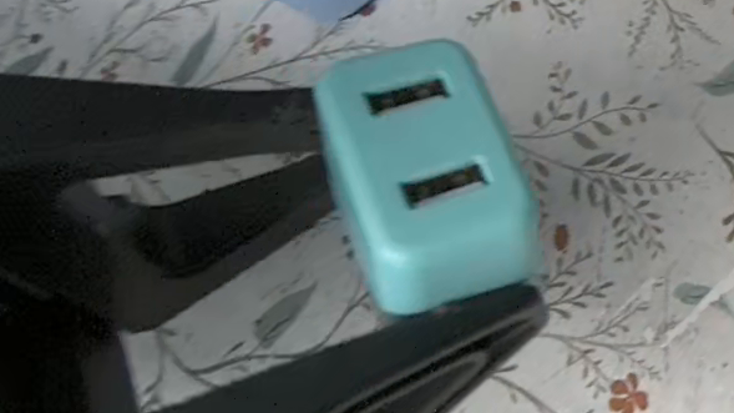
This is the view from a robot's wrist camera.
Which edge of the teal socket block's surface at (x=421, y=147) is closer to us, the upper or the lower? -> Lower.
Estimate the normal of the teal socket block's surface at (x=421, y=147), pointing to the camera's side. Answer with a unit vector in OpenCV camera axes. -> (-0.16, -0.52, -0.84)
